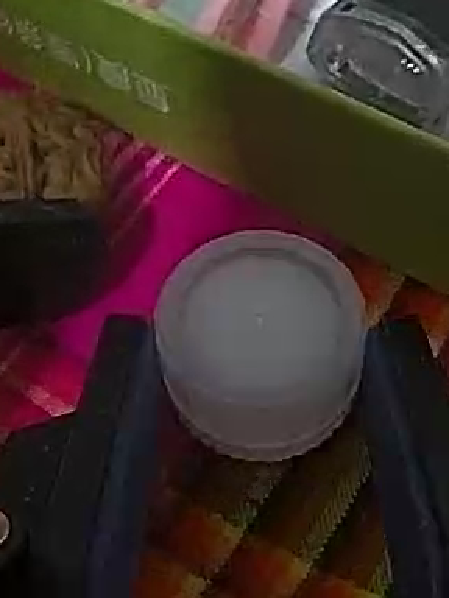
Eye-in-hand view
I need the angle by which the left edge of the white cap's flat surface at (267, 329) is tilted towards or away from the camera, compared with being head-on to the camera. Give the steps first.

Normal (right, down, forward): (-0.16, -0.42, -0.89)
Result: 7 degrees away from the camera

